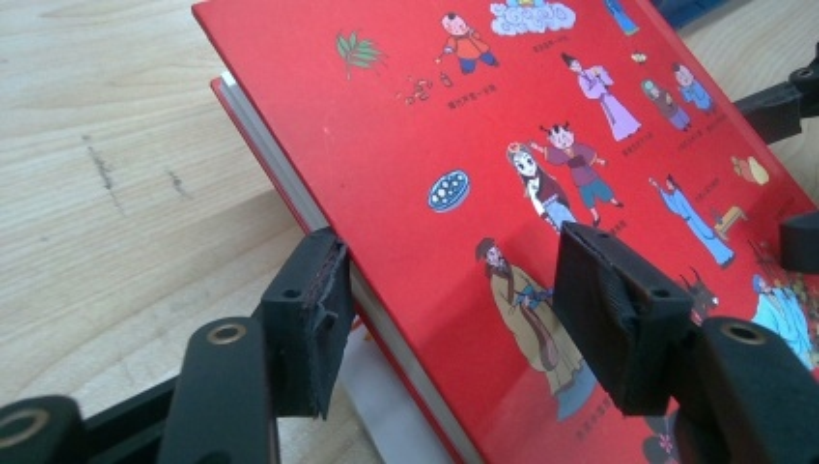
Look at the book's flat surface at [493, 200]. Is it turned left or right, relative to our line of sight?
right
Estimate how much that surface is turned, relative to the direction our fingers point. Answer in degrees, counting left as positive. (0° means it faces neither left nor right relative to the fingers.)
-22
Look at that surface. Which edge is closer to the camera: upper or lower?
lower
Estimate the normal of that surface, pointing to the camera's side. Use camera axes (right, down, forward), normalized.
x=0.31, y=-0.29, z=-0.90
